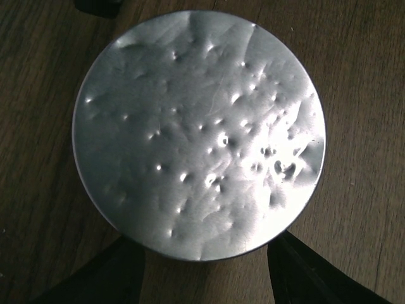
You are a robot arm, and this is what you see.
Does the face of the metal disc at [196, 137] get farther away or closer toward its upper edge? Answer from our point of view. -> farther away
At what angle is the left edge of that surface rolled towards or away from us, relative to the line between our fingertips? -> 4° towards
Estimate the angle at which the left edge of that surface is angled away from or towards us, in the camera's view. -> 2° towards
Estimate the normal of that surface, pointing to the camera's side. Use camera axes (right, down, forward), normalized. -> x=0.05, y=-0.12, z=-0.99
